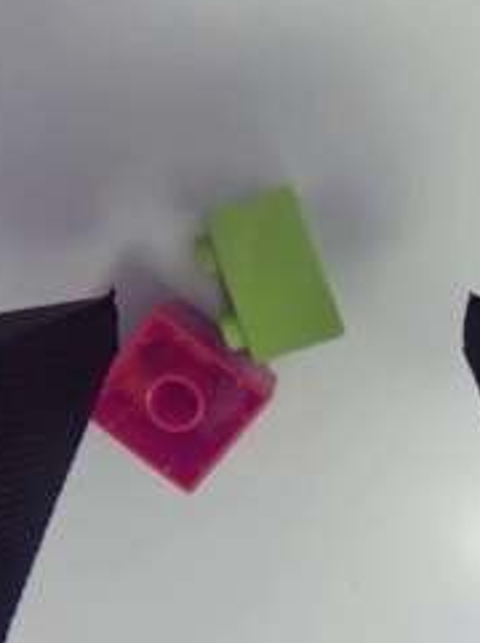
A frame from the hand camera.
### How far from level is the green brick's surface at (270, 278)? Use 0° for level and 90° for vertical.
1 degree

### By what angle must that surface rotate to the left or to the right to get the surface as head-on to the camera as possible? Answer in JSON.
{"turn": "right", "degrees": 4}

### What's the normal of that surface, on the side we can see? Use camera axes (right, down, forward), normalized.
(-0.13, 0.14, -0.98)

